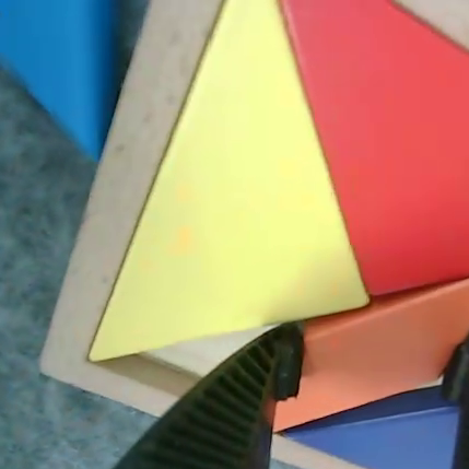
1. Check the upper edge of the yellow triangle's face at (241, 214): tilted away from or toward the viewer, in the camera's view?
toward the viewer
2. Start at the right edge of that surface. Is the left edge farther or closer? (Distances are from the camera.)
farther
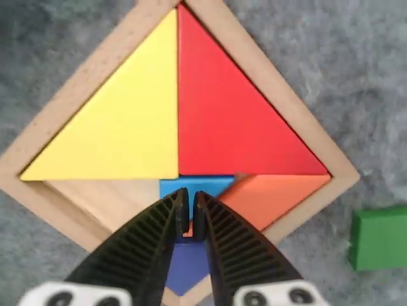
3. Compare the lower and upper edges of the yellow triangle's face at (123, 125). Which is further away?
the lower edge
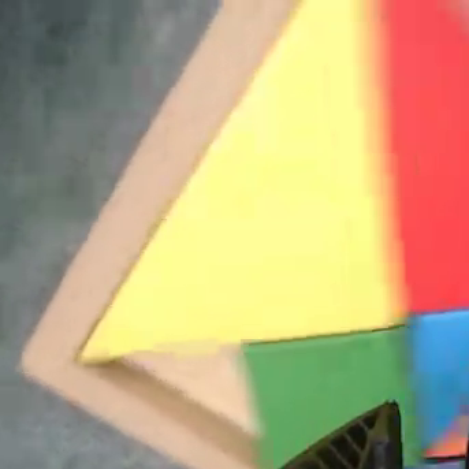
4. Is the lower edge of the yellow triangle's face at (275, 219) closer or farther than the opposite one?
farther
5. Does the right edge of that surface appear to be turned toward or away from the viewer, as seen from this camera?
toward the viewer
